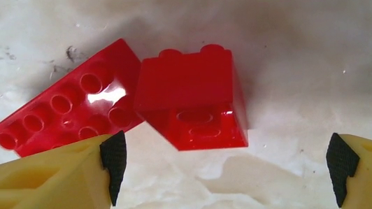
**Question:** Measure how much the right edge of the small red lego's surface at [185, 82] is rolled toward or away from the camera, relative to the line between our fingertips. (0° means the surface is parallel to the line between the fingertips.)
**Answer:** 11 deg toward the camera.

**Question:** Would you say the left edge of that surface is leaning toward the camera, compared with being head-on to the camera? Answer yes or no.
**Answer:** No.

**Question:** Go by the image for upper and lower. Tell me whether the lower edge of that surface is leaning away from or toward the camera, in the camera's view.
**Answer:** Toward the camera.

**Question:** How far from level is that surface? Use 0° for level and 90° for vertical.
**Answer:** 46 deg.

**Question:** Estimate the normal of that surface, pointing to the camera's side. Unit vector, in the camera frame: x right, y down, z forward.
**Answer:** x=-0.30, y=-0.29, z=-0.91

